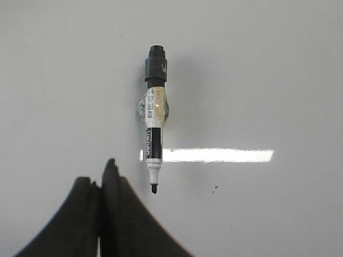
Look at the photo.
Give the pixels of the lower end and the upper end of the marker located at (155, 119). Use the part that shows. (154, 193) and (156, 45)
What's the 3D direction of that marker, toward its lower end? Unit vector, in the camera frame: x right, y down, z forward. (-0.01, 0.99, -0.13)
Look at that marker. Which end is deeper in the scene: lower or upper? upper
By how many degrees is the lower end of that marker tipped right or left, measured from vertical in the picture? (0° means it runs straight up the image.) left by 1°
